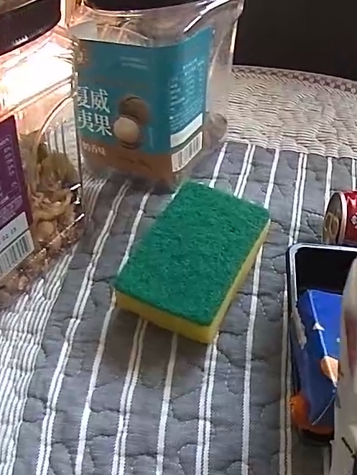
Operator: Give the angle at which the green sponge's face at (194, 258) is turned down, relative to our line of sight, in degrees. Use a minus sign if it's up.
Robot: -37
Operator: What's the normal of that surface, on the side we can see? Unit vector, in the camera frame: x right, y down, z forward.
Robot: (-0.04, -0.63, -0.77)
